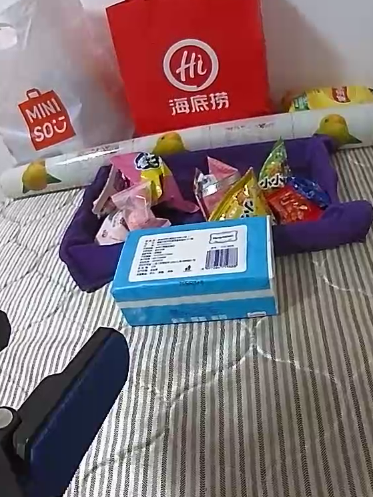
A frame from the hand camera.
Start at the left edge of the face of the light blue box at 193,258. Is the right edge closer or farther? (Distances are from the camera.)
Closer.
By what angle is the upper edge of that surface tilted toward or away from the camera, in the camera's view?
Away from the camera by 46°.
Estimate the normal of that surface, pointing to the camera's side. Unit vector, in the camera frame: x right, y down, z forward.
x=-0.25, y=-0.71, z=-0.66
